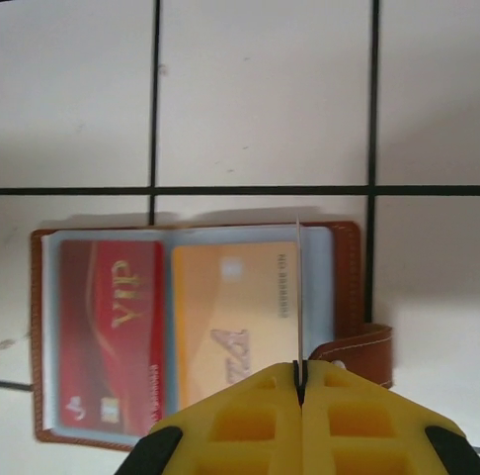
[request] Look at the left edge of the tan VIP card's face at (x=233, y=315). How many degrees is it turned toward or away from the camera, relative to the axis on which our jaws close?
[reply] 12 degrees away from the camera
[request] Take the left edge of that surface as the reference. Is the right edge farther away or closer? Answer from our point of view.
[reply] closer
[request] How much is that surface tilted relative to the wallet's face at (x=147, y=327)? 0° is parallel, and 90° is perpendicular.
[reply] 1 degree
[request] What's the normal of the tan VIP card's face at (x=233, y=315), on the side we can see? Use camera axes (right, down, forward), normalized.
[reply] (-0.35, 0.00, -0.94)
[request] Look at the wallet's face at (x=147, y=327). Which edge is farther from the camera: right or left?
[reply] the left edge
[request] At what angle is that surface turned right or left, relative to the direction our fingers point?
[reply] 14 degrees left
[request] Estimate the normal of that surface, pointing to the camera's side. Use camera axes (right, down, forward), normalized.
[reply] (-0.36, 0.00, -0.93)
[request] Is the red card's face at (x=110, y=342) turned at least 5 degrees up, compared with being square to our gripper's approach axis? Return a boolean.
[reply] true
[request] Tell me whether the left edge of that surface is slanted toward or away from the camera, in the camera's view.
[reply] away from the camera
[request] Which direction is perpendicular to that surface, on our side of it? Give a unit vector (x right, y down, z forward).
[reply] (-0.38, 0.00, -0.93)
